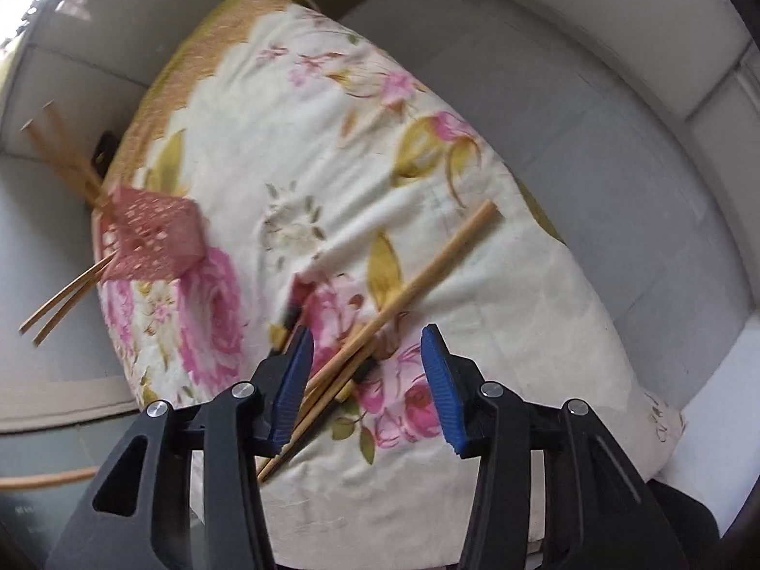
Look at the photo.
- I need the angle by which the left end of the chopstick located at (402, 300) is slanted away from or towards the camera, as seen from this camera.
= 20° away
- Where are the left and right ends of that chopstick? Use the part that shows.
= (303, 390) and (496, 205)
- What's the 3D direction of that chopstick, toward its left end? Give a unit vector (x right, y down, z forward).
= [-0.67, 0.68, 0.30]
